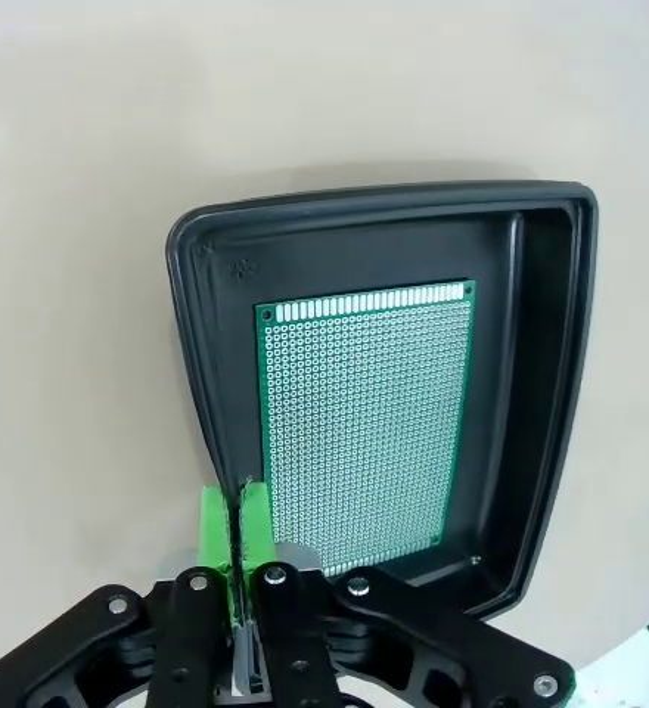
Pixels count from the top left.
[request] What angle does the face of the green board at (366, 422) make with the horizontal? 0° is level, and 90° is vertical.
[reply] 1 degree
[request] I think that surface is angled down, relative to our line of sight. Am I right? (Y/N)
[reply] Y
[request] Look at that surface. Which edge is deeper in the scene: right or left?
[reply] right
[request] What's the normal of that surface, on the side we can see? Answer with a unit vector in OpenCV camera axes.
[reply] (0.32, 0.36, -0.88)
